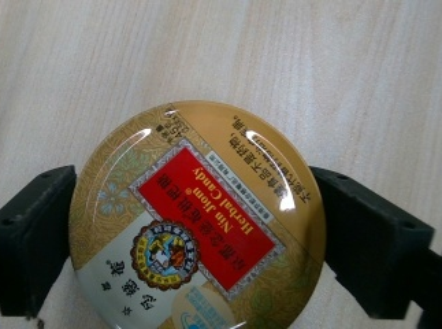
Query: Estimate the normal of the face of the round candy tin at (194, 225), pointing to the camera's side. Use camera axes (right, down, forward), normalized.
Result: (0.18, -0.13, -0.98)
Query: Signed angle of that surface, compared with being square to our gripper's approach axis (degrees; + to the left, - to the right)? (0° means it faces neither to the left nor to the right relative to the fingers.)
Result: 1
